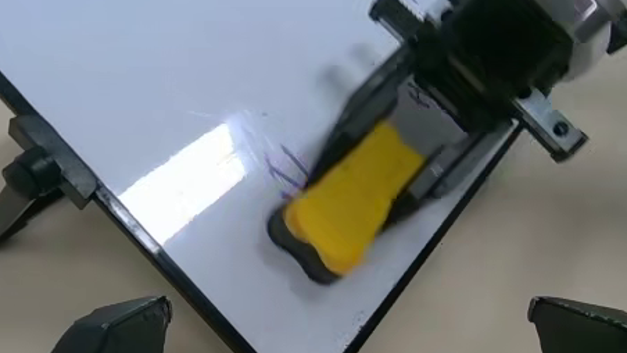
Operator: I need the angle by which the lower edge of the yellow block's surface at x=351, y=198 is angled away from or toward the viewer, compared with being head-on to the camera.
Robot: toward the viewer by 25 deg
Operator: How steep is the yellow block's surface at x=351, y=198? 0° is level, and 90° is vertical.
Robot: 28 deg
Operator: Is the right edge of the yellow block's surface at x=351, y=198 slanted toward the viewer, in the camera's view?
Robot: no
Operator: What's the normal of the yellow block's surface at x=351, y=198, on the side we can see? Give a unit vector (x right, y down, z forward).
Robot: (0.34, -0.42, -0.84)
